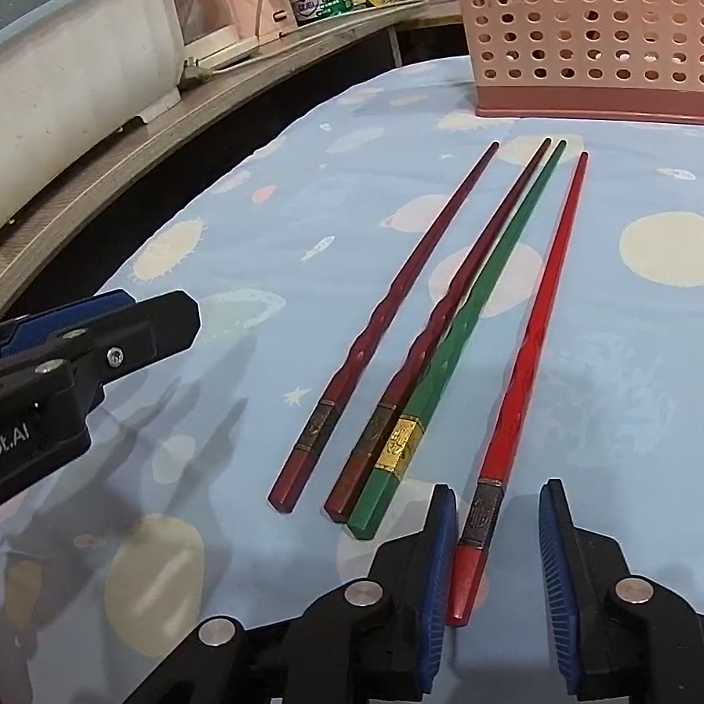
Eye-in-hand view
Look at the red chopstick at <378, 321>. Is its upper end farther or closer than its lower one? farther
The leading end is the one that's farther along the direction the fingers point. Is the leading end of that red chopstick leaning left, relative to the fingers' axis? no
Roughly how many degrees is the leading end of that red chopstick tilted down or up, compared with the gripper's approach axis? 38 degrees up
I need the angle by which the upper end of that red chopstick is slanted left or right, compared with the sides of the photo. 31 degrees right
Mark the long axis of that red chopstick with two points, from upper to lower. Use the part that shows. <496, 142> and <276, 510>
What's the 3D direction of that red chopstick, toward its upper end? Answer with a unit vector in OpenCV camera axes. (0.44, -0.73, 0.53)
